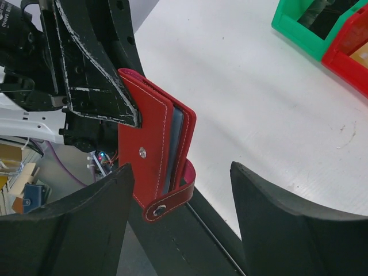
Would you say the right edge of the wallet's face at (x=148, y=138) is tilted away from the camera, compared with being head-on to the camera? no
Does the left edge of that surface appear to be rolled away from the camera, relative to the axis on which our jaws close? yes
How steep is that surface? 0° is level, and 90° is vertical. 34 degrees
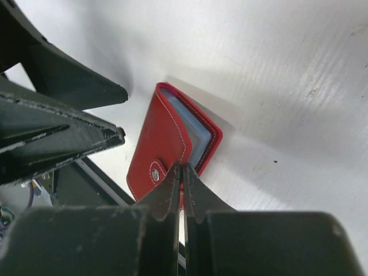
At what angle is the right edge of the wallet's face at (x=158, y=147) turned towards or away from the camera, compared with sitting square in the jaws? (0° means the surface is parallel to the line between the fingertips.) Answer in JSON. {"direction": "towards", "degrees": 55}
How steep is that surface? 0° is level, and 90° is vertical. 21 degrees
